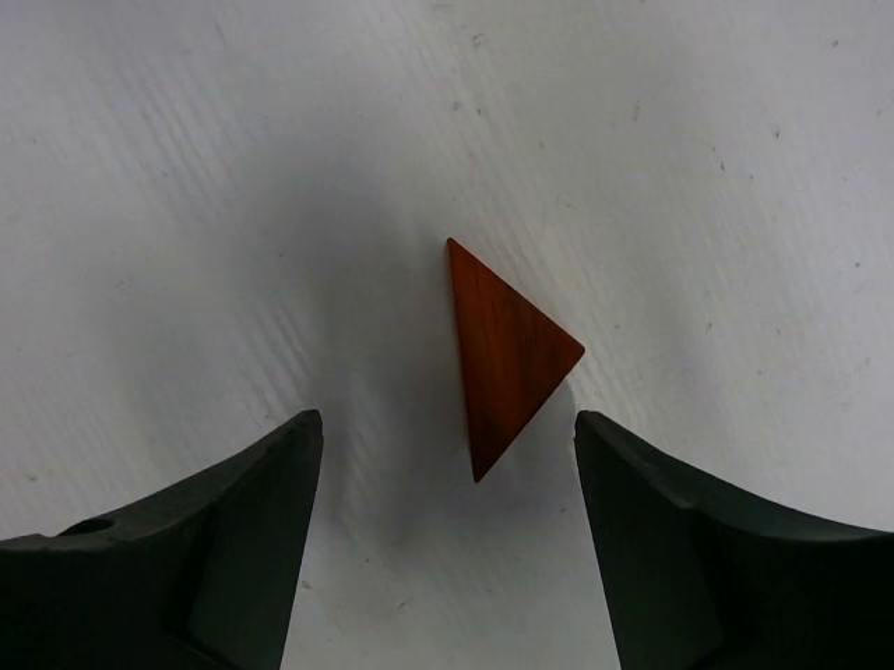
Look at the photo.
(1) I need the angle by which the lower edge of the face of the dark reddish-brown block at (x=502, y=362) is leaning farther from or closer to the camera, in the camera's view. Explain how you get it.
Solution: Normal (right, down, forward): (0.01, 0.11, -0.99)
Result: 9 degrees farther
